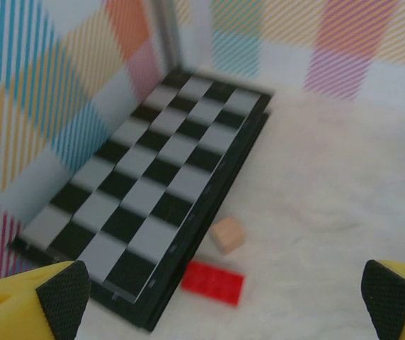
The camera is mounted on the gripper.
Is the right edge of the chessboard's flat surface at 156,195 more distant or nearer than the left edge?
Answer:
nearer
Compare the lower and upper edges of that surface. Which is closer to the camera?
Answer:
lower
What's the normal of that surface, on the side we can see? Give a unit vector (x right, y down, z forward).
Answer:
[-0.08, -0.58, -0.81]
